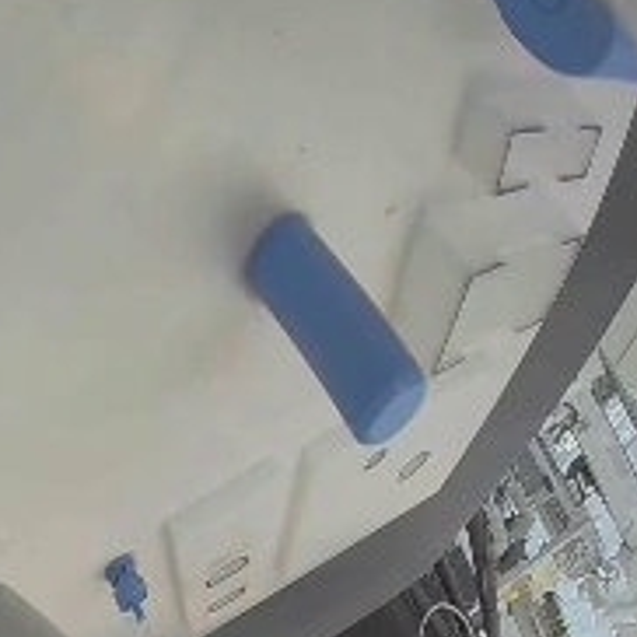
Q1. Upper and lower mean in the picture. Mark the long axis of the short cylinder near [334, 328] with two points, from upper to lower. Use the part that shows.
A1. [256, 240] and [405, 424]

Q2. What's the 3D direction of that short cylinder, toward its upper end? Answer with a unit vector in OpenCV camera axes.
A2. x=-0.64, y=-0.63, z=0.43

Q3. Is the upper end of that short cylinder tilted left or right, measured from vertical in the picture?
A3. left

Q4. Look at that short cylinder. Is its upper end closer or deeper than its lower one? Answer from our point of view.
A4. deeper

